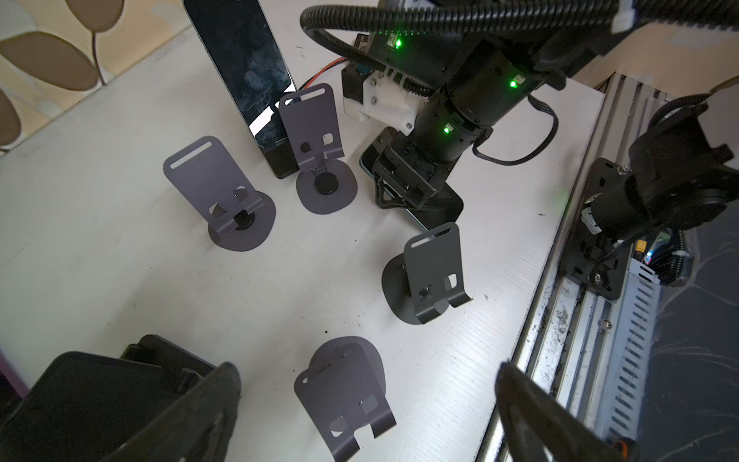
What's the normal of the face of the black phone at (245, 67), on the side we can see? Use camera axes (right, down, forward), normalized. (0.43, 0.28, -0.86)
